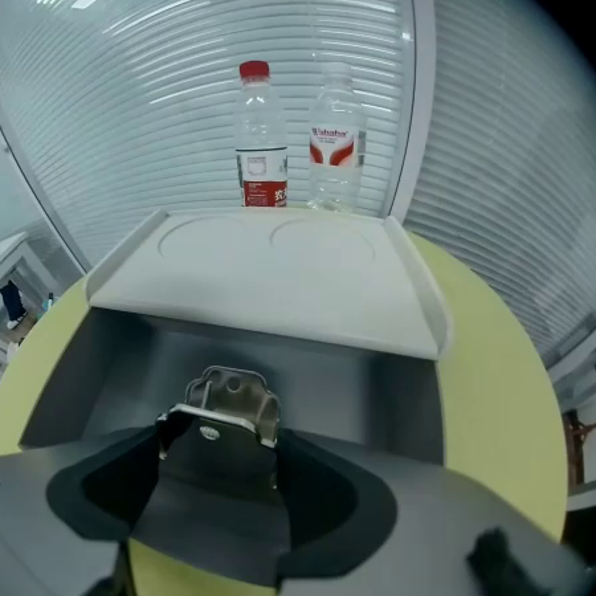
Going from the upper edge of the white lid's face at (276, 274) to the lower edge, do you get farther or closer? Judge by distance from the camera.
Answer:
closer
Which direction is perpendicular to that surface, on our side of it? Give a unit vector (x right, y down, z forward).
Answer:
(0.14, -0.69, -0.71)
